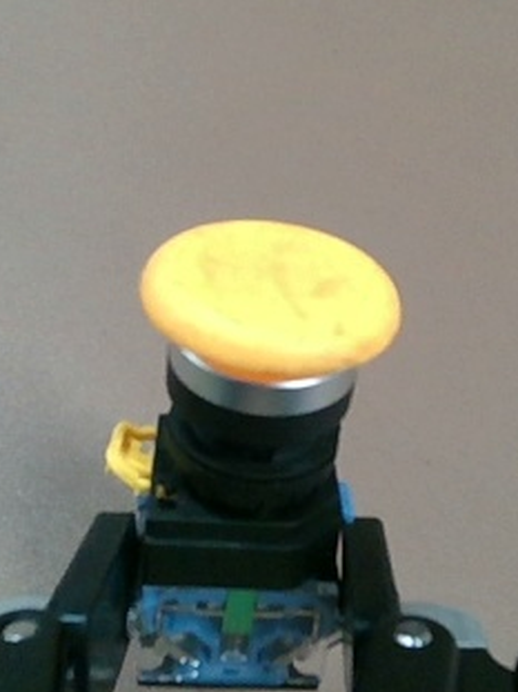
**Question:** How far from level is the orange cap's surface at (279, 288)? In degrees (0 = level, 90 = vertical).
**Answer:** 14°

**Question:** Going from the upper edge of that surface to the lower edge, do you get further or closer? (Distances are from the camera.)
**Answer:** closer

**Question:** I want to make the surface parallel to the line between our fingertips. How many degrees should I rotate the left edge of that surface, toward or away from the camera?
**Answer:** turn it away from the camera by 7°

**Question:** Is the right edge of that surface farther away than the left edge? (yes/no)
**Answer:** yes

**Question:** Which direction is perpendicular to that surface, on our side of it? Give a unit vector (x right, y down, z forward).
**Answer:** [0.08, -0.75, -0.66]

